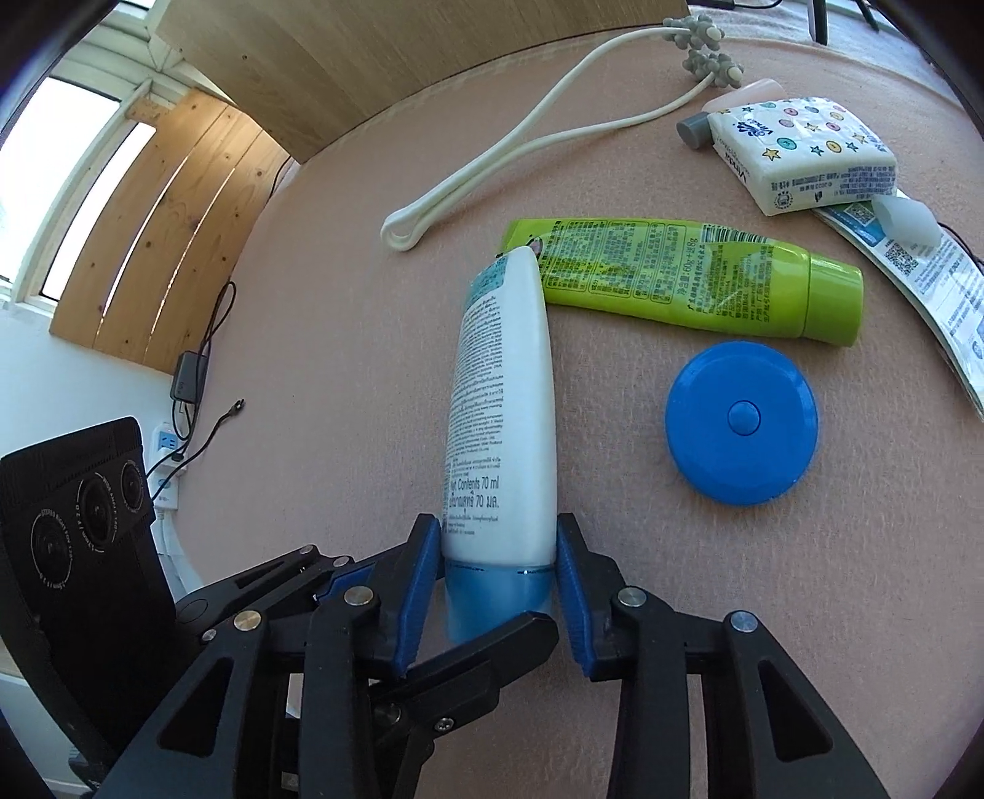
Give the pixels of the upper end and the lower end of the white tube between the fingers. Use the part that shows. x=508, y=244 and x=496, y=645
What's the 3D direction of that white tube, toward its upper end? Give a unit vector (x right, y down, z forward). (0.04, -0.94, 0.33)
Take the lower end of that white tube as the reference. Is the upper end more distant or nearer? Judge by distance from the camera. more distant
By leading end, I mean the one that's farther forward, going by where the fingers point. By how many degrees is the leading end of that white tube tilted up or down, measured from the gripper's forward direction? 60 degrees up
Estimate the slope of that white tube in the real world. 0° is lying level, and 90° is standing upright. 2 degrees
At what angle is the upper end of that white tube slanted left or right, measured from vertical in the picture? 2 degrees right
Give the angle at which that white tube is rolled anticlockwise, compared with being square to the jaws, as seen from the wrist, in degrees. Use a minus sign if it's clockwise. -2
